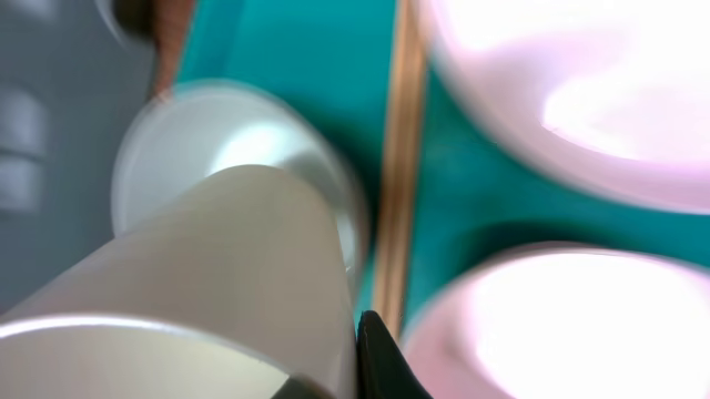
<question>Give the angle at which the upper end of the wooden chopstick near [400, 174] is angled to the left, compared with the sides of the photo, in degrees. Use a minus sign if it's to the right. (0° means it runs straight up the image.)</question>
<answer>-5</answer>
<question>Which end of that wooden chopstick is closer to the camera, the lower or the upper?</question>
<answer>the upper end</answer>
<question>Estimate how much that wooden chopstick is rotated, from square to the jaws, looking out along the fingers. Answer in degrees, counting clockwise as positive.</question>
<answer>3</answer>
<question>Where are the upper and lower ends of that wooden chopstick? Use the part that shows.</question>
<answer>[415, 0] and [385, 337]</answer>
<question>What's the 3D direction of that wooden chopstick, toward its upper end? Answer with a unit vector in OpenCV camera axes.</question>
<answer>x=0.06, y=-0.97, z=-0.22</answer>
